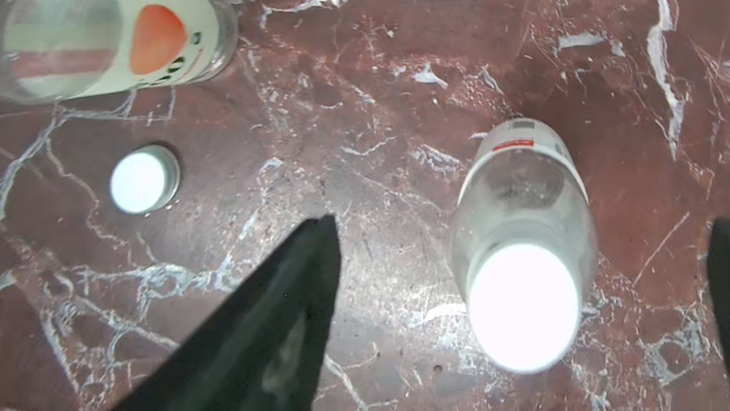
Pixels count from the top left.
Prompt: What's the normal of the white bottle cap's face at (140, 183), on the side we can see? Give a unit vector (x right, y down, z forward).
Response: [-0.25, 0.24, -0.94]

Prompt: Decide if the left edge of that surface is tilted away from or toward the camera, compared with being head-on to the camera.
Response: Away.

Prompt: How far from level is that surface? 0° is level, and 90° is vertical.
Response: 2°.

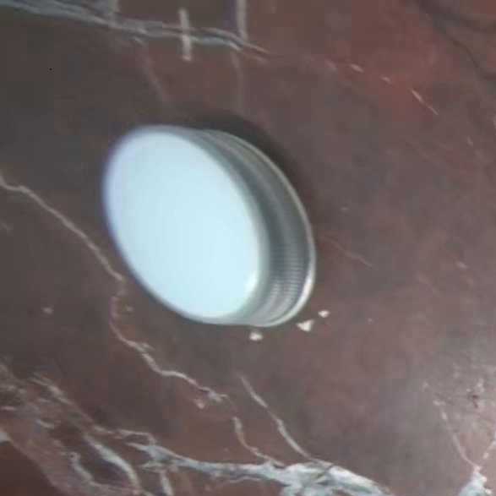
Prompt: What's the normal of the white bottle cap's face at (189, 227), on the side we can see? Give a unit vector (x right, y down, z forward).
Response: [-0.74, 0.05, -0.67]

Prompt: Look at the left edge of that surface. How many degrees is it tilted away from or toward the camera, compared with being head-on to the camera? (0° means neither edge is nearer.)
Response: 50° away.

